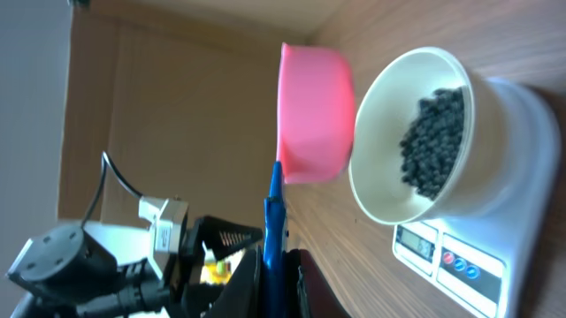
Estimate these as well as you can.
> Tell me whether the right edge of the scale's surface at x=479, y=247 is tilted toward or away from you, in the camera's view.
Toward me
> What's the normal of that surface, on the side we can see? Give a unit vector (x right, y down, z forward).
x=-0.97, y=-0.08, z=-0.25
